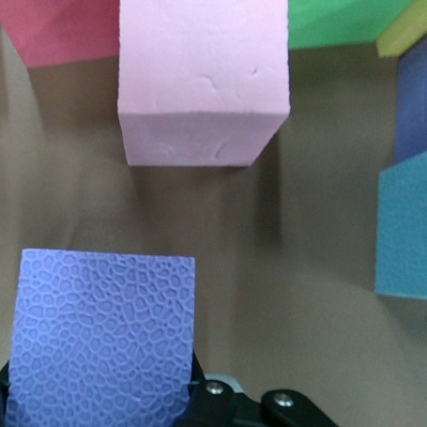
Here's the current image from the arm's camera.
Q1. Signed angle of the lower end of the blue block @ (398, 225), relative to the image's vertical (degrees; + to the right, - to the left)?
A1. 0

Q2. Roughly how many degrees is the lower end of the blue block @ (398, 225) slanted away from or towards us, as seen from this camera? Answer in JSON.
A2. {"direction": "towards", "degrees": 13}

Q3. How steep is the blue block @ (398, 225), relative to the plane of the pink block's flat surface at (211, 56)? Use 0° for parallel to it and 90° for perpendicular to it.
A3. 3 degrees.

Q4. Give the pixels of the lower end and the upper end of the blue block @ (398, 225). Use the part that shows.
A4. (397, 296) and (399, 154)

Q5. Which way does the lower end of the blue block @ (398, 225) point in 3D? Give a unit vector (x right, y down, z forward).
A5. [-0.09, 0.97, -0.23]

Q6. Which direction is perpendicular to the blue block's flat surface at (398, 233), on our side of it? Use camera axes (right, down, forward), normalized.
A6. [-0.99, -0.12, -0.12]

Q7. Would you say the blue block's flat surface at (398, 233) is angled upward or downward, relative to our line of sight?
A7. Up.

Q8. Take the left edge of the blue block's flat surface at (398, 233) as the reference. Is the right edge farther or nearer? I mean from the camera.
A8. Nearer.

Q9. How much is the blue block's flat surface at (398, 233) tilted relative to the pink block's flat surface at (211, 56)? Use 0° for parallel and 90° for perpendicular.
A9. 88 degrees.

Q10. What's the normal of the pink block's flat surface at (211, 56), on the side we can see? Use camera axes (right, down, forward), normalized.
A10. [0.16, -0.16, -0.97]

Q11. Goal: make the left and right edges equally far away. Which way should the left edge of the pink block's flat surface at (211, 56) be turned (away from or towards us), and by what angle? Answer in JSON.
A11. {"turn": "away", "degrees": 9}

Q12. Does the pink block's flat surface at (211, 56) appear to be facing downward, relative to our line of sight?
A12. Nope.

